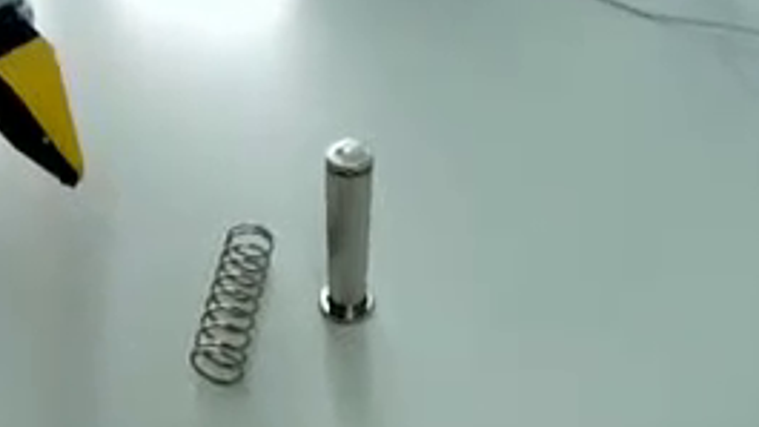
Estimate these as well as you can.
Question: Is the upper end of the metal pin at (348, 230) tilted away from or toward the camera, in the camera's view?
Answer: Toward.

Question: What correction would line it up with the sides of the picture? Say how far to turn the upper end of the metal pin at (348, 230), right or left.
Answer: Turn it 2 degrees left.

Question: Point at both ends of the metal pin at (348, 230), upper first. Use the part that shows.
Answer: (351, 139) and (345, 322)

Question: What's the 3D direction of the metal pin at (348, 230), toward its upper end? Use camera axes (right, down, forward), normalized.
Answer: x=0.06, y=-0.73, z=-0.68

